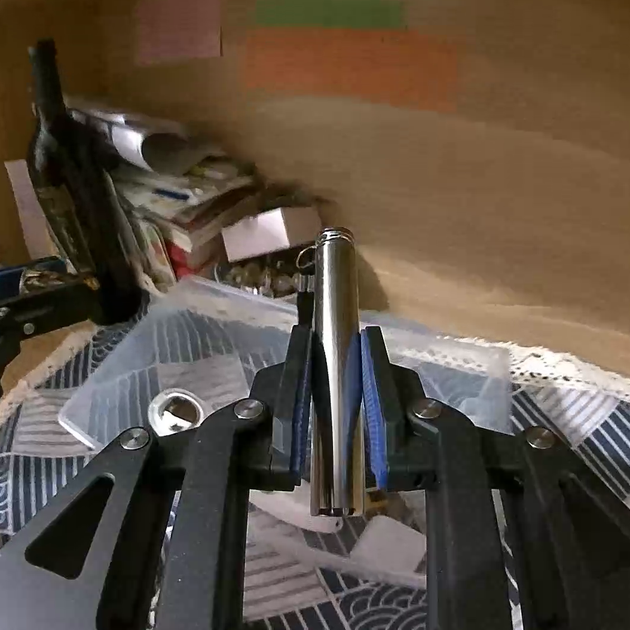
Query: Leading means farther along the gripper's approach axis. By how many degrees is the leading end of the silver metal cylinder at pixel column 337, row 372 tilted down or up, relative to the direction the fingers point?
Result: up by 37°
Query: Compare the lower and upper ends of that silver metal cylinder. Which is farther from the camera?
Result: the upper end
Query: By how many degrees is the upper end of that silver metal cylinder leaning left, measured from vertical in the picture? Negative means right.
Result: 1
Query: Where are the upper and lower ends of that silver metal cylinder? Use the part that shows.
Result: column 335, row 228 and column 338, row 515
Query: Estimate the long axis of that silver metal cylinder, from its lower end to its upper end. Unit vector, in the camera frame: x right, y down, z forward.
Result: (0.02, -0.88, 0.47)
